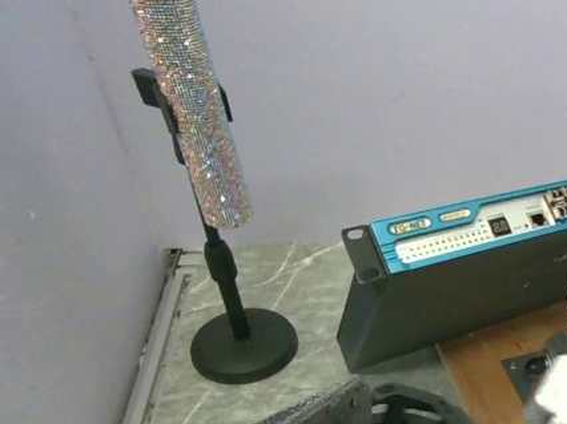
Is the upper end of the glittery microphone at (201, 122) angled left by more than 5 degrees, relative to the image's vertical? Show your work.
Ends: upper (161, 0); lower (234, 227)
Result: Yep

